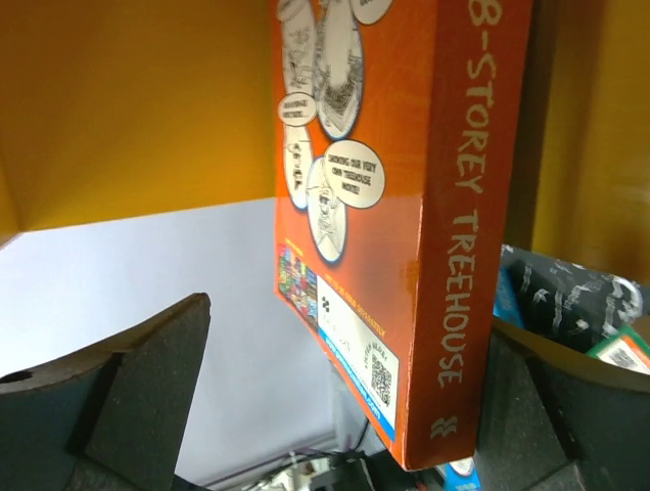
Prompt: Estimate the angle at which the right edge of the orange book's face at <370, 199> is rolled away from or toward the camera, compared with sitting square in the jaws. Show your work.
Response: Normal (right, down, forward): [-0.93, 0.11, -0.34]
Line between the fingertips: [1.00, -0.01, -0.01]
Result: 68° toward the camera

